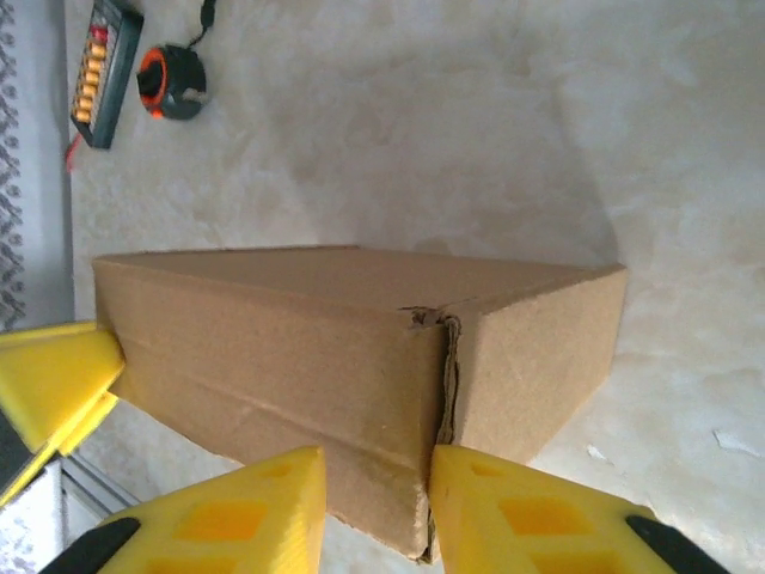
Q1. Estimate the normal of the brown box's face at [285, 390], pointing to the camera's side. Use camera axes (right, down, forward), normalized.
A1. (-0.63, 0.14, -0.76)

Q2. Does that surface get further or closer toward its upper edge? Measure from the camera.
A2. closer

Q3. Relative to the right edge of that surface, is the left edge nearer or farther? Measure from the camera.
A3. farther

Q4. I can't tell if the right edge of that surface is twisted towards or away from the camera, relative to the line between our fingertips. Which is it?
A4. towards

